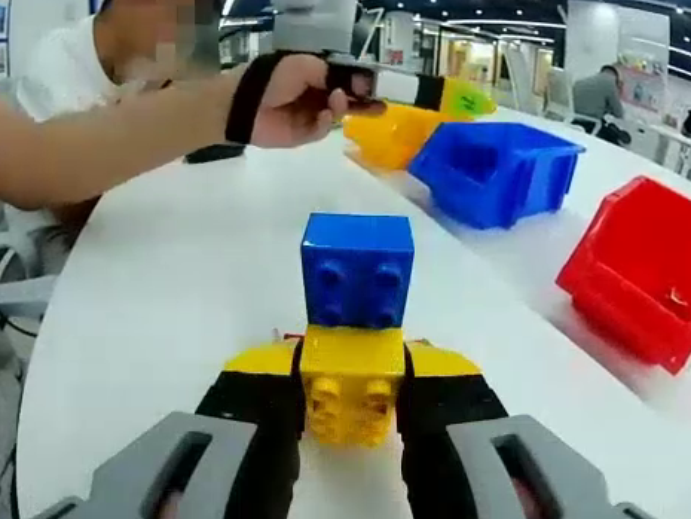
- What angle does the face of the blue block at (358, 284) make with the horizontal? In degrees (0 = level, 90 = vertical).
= 87°
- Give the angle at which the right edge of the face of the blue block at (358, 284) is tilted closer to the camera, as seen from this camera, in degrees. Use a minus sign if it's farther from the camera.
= 2
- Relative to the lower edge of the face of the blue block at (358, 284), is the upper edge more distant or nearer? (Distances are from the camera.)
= Nearer
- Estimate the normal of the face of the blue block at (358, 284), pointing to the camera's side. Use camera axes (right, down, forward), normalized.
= [-0.06, 0.56, -0.82]
